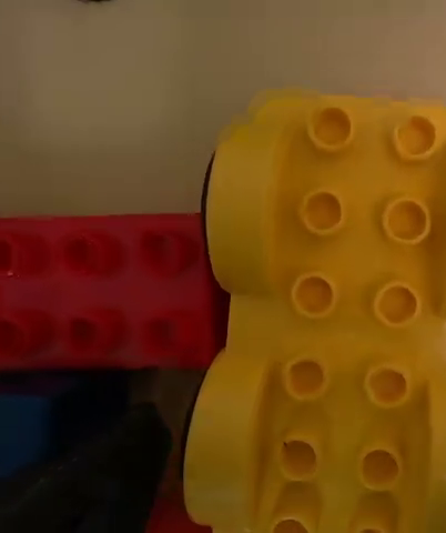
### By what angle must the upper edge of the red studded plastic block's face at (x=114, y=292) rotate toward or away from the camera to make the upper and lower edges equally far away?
Turn it 3 degrees away from the camera.

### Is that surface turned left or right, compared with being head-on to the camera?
Left.

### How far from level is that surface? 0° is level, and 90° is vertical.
6 degrees.

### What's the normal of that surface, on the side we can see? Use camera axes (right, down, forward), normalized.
x=-0.26, y=0.00, z=-0.97

